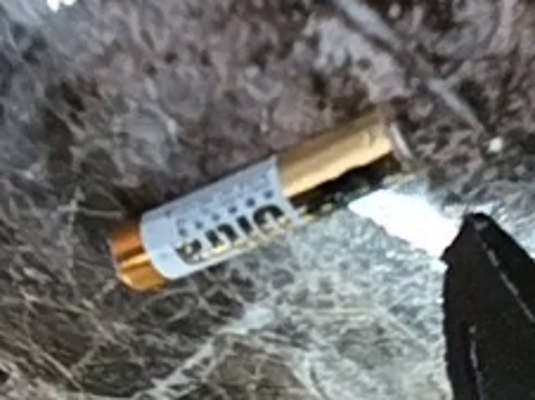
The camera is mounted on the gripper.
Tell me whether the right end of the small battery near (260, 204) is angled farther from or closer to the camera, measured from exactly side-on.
Closer to the camera
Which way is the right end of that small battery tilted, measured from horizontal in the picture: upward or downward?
Upward
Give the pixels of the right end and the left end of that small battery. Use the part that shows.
(401, 133) and (115, 266)
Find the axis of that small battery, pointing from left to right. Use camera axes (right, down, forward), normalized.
[0.83, -0.40, -0.39]
